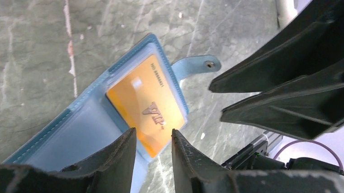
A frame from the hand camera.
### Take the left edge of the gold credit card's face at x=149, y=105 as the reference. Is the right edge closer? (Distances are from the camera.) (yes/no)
No

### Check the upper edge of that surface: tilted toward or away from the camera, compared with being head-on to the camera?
Toward

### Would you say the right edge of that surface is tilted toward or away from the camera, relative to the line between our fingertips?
Away

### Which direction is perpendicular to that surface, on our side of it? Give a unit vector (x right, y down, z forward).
(0.70, 0.17, -0.69)

